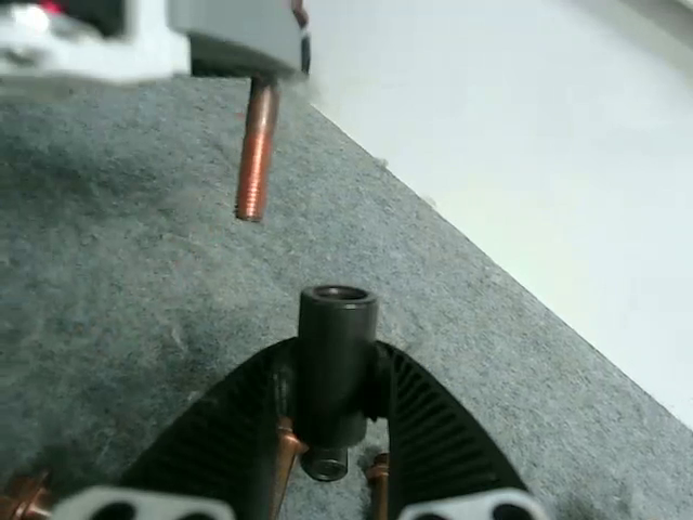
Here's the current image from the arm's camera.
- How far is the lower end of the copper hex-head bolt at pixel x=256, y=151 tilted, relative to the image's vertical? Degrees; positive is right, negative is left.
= -8
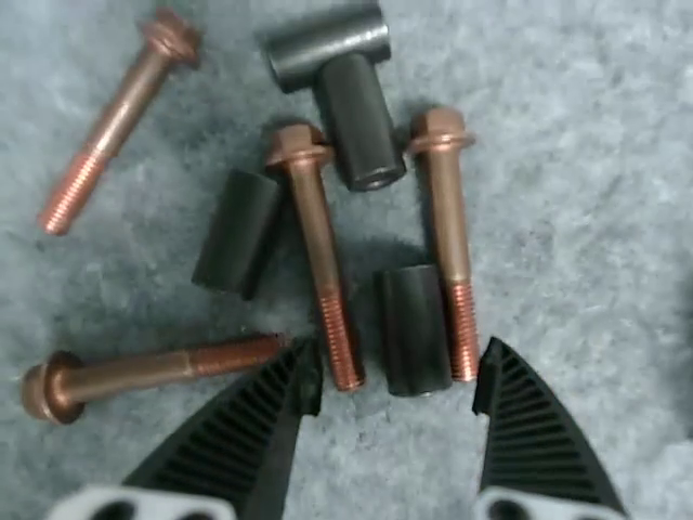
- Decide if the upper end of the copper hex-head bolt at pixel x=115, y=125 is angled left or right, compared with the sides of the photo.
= right
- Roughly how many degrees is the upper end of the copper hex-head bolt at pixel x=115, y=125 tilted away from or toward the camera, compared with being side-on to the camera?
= toward the camera by 5 degrees
